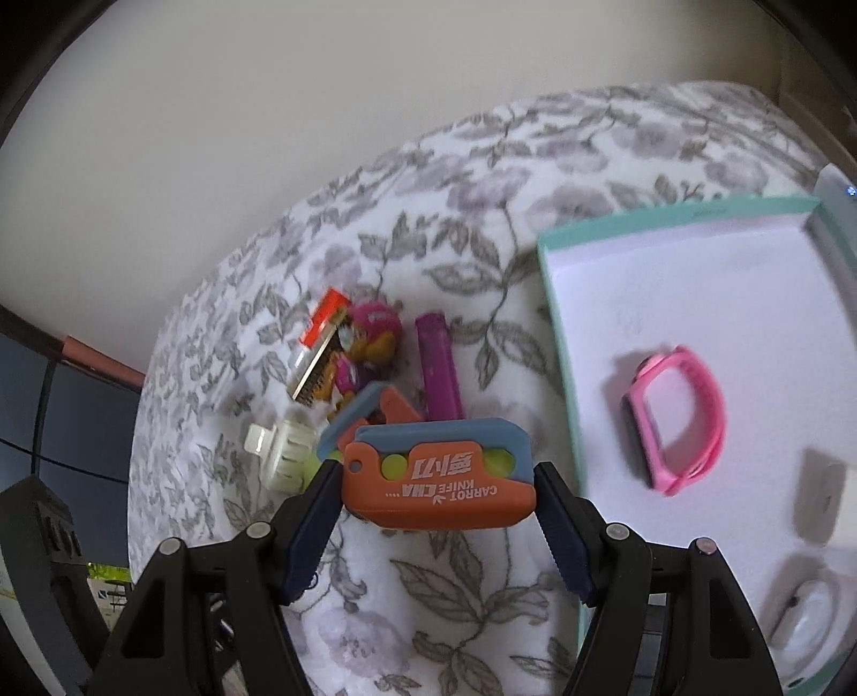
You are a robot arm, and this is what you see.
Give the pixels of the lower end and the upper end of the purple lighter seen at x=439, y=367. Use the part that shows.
x=446, y=421 and x=431, y=312
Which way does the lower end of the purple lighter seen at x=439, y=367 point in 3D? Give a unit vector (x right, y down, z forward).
(0.11, 0.87, -0.47)
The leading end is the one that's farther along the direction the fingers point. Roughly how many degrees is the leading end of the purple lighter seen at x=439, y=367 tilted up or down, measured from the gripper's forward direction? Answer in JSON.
{"direction": "up", "degrees": 52}
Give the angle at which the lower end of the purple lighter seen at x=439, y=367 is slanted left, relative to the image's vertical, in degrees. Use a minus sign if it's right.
-8
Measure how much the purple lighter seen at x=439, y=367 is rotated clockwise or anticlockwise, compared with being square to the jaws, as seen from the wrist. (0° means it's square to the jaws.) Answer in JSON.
{"direction": "anticlockwise", "degrees": 9}
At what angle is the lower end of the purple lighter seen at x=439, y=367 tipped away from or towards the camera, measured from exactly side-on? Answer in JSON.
{"direction": "towards", "degrees": 25}
